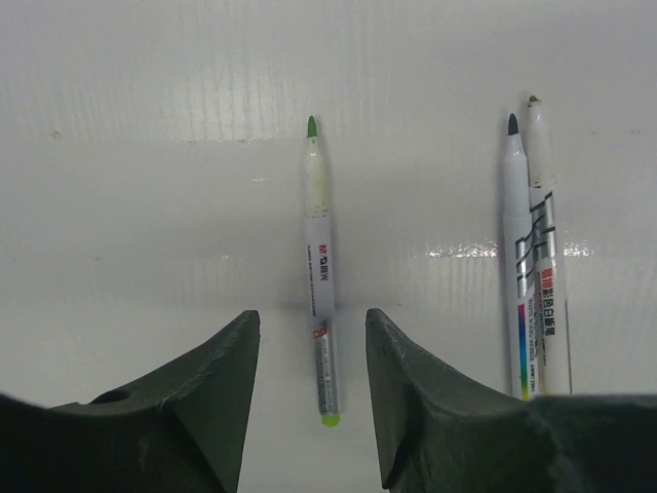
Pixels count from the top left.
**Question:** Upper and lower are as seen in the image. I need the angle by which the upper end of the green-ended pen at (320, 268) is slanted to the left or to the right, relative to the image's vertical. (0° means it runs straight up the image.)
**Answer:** 3 degrees left.

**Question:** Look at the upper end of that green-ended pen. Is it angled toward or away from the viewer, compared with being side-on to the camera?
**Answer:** Toward.

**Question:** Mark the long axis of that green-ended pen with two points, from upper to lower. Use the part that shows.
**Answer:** (312, 116) and (329, 426)

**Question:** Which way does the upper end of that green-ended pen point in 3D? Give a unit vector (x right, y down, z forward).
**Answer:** [-0.05, -0.97, -0.26]

